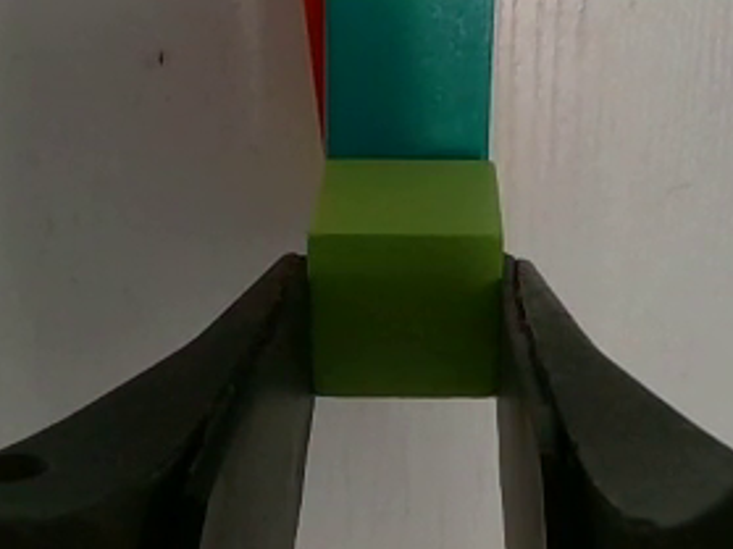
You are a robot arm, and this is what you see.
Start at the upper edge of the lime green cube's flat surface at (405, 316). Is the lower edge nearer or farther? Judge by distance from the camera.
farther

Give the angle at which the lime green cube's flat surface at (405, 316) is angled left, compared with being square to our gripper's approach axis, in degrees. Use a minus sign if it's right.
-6

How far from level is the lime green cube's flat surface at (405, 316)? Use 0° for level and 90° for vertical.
4 deg

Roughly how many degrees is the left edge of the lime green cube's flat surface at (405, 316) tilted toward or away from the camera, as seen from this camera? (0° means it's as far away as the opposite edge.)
toward by 2 deg

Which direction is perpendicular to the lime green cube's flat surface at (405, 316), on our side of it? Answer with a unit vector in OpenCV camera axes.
x=0.00, y=0.38, z=-0.92

